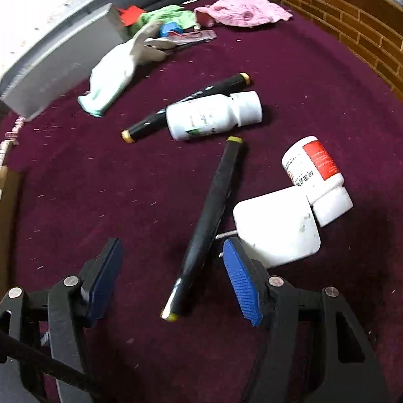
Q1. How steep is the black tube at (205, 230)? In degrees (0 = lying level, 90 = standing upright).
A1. 0 deg

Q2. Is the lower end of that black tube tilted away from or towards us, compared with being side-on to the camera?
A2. towards

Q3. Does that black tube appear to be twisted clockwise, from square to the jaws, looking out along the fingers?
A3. yes

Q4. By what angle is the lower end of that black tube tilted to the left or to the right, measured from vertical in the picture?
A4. left by 20 deg

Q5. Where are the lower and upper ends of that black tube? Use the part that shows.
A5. (168, 321) and (235, 136)

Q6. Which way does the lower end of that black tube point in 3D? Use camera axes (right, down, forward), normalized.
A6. [-0.32, 0.91, -0.26]

